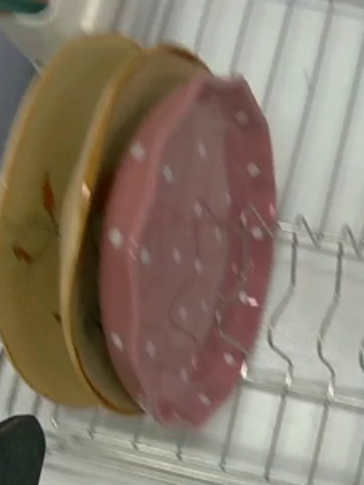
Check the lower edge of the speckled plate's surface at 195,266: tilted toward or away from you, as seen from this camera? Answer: away
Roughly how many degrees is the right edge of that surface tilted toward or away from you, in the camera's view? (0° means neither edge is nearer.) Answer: away by 69 degrees
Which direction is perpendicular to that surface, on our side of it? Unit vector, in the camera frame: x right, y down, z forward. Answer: (0.92, 0.14, -0.37)
